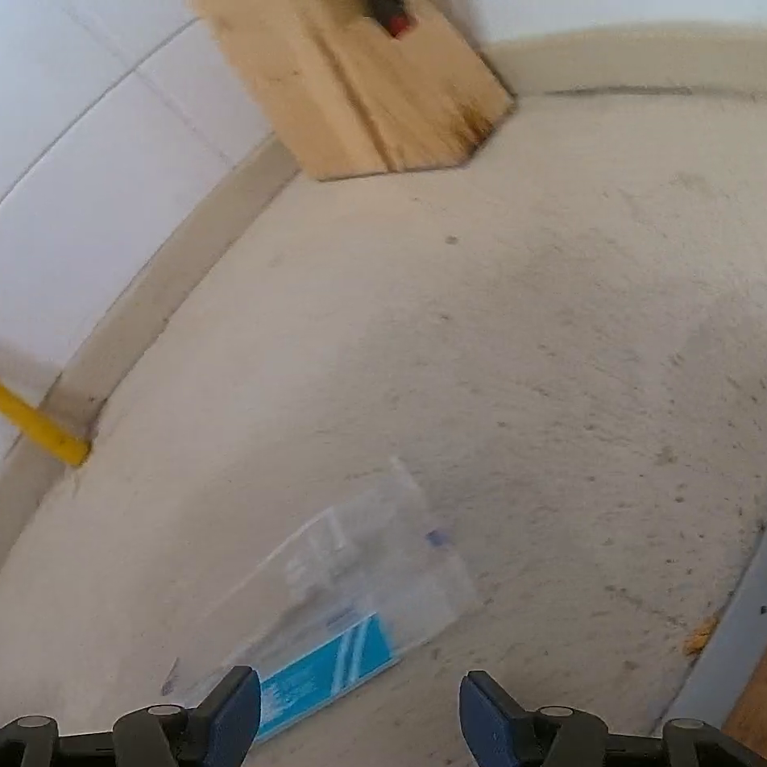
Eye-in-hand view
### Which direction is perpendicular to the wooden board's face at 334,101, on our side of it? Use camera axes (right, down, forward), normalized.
x=-0.53, y=0.79, z=-0.32

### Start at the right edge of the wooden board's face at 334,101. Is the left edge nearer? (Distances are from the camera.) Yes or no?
no

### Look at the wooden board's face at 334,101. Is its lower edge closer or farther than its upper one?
farther

